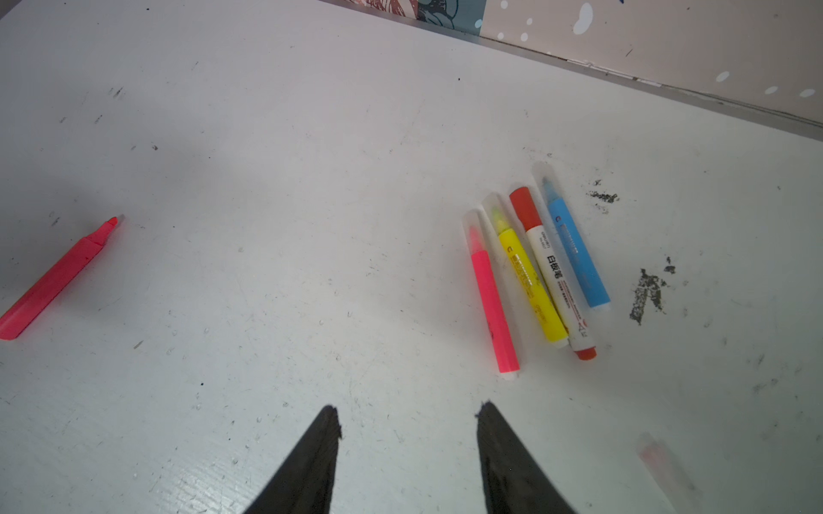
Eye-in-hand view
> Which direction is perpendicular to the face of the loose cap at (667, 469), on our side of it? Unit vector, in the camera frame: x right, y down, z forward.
(-0.02, -0.32, -0.95)
